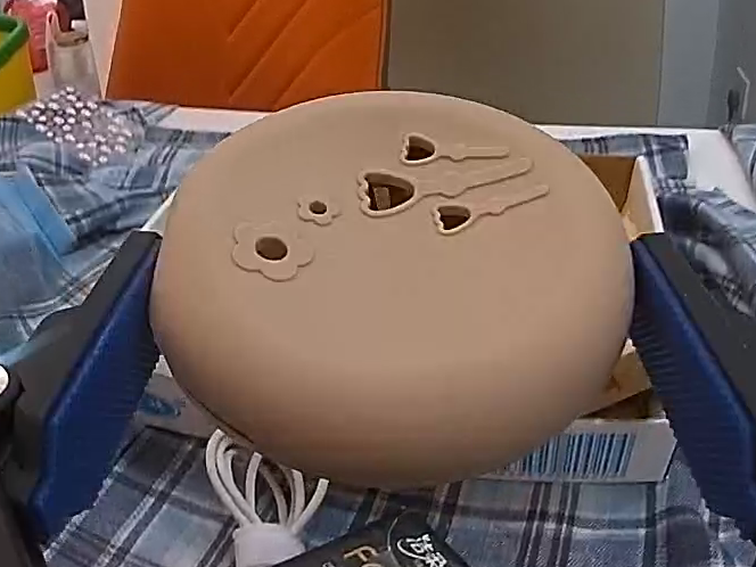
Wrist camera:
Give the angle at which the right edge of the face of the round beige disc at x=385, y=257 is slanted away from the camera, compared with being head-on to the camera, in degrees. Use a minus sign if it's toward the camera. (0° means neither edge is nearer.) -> -2
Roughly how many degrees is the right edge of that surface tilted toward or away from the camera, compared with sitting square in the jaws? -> toward the camera by 1 degree
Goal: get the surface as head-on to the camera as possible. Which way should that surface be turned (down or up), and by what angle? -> turn it down by 37 degrees
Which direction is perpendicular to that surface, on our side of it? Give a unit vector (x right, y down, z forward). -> (-0.03, -0.58, -0.81)
